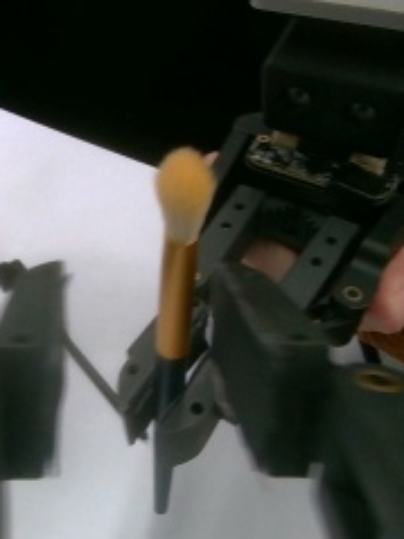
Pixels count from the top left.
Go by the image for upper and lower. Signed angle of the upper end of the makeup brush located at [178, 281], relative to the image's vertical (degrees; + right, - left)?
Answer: 5
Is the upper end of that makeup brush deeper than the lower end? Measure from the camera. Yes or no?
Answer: no
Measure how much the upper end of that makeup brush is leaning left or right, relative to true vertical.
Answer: 12° left
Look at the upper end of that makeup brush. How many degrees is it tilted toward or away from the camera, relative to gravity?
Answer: 9° toward
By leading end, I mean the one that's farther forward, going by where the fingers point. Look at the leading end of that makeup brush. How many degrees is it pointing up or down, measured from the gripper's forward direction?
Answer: 64° down
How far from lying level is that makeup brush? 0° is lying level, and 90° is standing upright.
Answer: 75°
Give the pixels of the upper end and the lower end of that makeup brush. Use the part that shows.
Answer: [189, 147] and [166, 414]
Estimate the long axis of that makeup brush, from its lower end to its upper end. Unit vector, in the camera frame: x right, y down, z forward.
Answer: [0.09, -0.72, -0.69]
